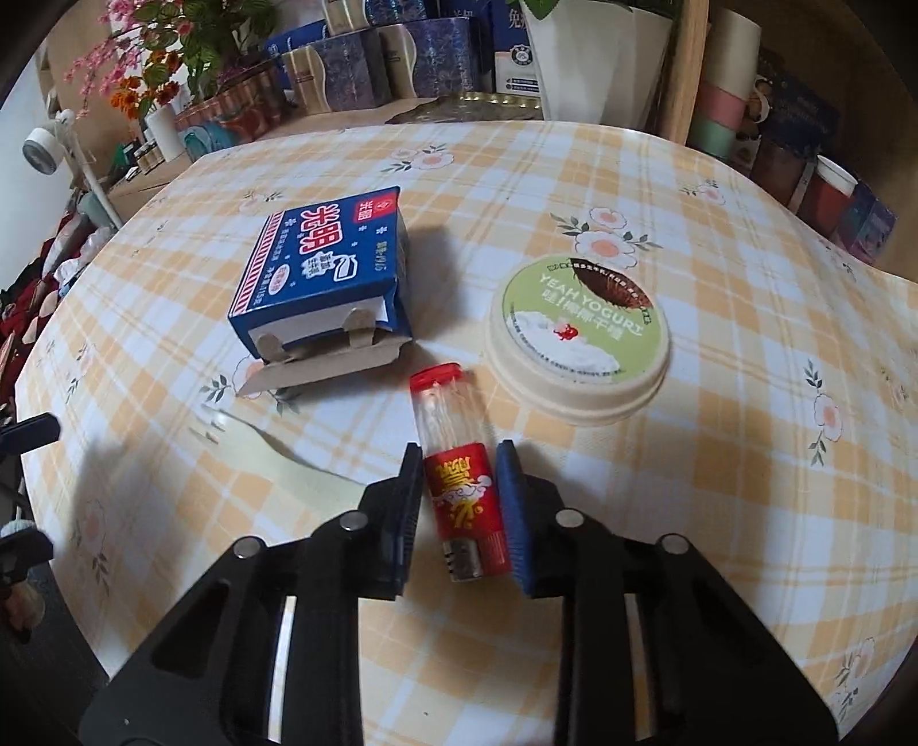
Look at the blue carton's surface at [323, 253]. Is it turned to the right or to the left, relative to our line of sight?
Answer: To the left
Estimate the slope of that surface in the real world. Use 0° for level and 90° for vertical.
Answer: 2 deg
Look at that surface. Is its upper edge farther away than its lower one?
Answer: Yes
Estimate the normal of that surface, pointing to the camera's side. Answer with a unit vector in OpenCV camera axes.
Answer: x=-0.09, y=-0.54, z=-0.84
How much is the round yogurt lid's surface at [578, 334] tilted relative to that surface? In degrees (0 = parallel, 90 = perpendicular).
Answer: 3 deg
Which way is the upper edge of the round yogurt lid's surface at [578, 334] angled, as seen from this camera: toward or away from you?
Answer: Away from me
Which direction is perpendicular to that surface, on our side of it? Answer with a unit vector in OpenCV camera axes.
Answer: x=-0.07, y=-0.50, z=-0.86
